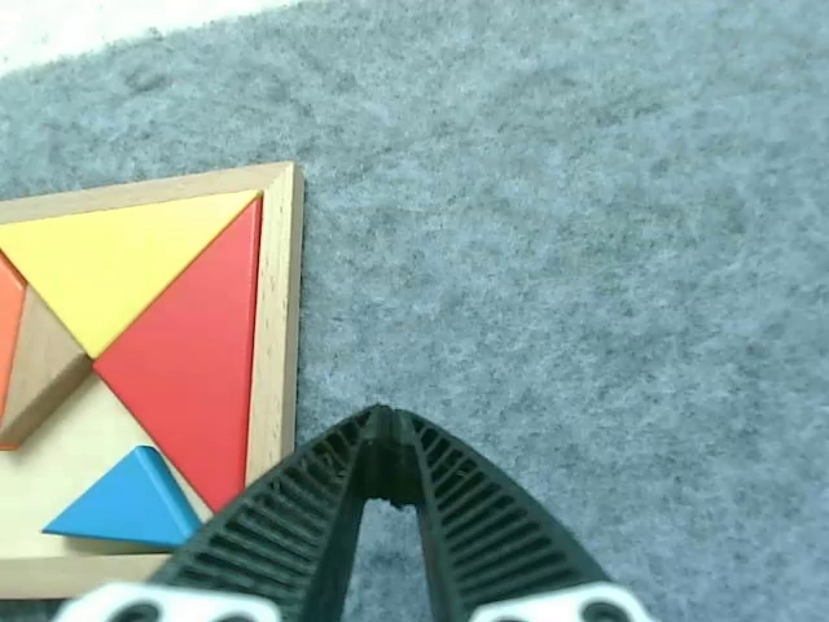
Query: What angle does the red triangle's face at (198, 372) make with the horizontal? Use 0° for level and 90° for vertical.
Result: 1°.
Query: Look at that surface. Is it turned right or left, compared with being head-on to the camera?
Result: Left.
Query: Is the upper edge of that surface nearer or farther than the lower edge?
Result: Farther.
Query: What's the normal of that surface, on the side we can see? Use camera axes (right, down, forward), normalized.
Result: (-0.20, -0.30, -0.93)
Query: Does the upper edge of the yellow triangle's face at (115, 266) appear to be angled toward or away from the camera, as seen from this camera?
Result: Away from the camera.
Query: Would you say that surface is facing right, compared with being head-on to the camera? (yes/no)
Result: No.
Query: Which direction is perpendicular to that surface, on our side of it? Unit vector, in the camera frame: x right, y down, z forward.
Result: (-0.20, -0.31, -0.93)
